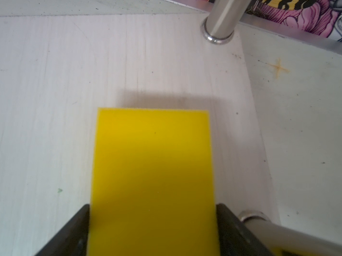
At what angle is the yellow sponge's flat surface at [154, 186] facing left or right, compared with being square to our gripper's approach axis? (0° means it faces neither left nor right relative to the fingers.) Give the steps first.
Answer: Normal (right, down, forward): (0.16, -0.26, -0.95)
Fingers: (-0.11, -0.49, 0.87)
Result: 4° right
